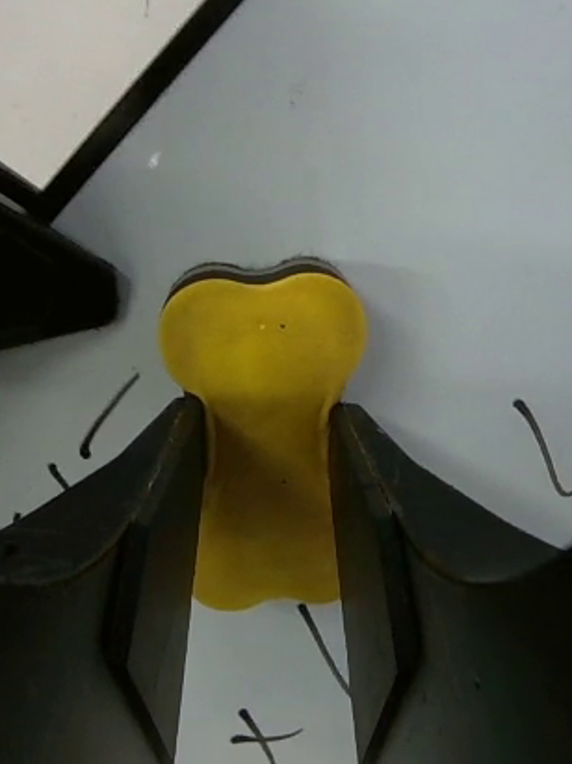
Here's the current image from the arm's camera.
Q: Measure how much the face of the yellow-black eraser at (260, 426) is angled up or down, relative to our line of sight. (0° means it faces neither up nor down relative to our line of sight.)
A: Down by 23°
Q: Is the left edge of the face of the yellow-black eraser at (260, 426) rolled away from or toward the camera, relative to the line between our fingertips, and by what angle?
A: Toward the camera by 3°
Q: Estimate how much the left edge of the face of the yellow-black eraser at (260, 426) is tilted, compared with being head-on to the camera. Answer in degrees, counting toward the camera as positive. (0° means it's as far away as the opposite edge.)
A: 2
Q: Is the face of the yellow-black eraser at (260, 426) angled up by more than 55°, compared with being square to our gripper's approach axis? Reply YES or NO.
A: NO
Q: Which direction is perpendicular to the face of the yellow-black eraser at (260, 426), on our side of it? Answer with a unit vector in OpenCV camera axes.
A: x=0.07, y=0.33, z=-0.94
